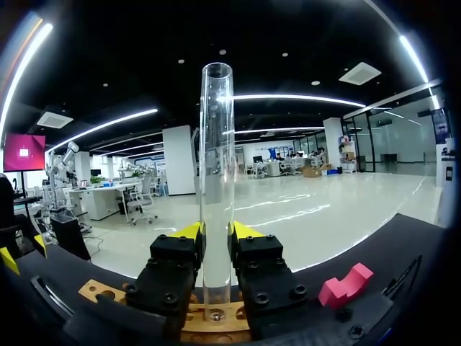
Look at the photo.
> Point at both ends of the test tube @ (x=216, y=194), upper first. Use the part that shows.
(x=217, y=63) and (x=217, y=322)
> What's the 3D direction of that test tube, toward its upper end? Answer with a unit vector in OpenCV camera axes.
[0.00, -1.00, 0.01]
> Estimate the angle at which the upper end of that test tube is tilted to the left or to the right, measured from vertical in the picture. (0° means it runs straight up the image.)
0°
